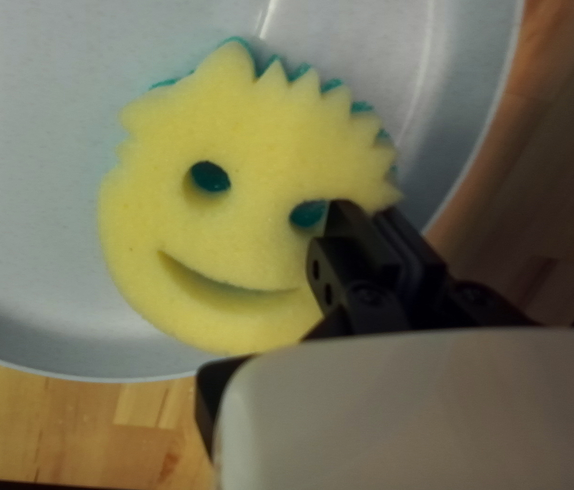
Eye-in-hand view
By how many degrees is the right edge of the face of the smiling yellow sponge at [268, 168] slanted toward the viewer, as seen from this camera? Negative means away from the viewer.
-2
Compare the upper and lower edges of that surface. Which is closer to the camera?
The upper edge
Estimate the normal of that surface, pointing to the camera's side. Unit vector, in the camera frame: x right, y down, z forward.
[0.07, 0.32, -0.94]
